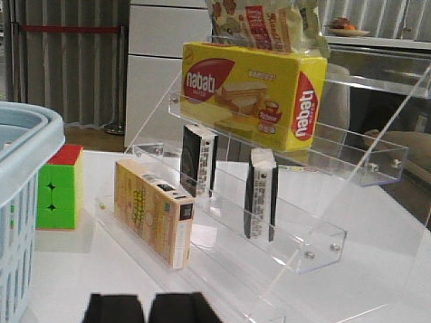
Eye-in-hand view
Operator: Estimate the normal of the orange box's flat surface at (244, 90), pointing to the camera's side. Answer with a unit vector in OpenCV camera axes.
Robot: x=-0.79, y=0.13, z=-0.60
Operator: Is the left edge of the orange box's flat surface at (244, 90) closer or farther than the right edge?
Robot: Farther
